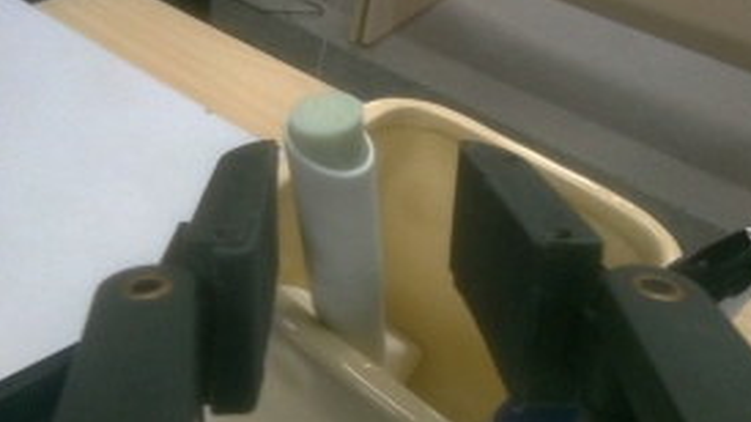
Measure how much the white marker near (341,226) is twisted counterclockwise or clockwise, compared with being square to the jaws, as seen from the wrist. 8° counterclockwise
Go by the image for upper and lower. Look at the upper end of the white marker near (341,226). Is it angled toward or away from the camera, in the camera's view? toward the camera
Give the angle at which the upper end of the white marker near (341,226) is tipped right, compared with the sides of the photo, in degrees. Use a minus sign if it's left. -7
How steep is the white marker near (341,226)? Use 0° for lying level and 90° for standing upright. 61°
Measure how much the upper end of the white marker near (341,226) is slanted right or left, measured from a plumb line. 22° left
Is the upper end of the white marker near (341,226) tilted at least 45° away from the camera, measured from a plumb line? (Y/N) N
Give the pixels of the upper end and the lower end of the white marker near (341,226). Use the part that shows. (323,91) and (359,369)
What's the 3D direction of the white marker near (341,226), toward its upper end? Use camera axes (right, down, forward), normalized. (-0.10, -0.92, -0.39)
